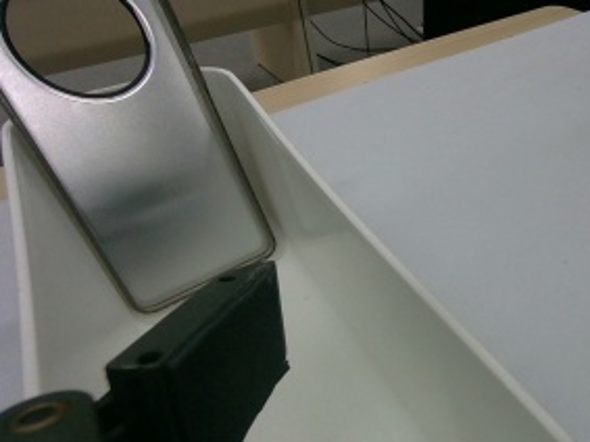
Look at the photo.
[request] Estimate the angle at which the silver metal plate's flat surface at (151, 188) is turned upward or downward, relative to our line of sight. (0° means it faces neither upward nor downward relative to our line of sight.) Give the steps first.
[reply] Normal (right, down, forward): (0.31, 0.15, -0.94)
Result: down by 5°
